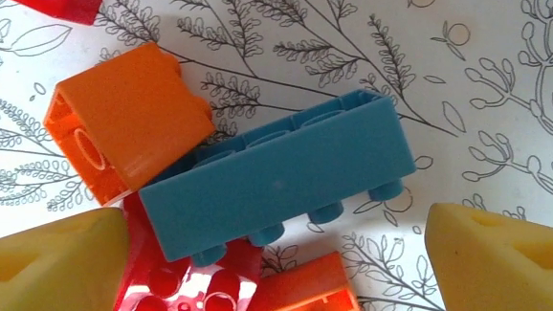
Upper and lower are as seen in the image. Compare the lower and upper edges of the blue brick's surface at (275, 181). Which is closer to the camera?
The upper edge

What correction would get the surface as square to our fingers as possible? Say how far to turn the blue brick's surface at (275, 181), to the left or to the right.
Turn it to the right by 1°

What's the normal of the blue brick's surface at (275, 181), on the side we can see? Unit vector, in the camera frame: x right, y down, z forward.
[-0.01, 0.23, -0.97]

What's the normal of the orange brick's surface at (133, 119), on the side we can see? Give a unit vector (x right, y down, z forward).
[0.61, -0.18, -0.77]

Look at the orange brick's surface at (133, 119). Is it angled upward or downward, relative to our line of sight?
Upward

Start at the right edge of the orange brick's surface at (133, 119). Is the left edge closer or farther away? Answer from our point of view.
Closer

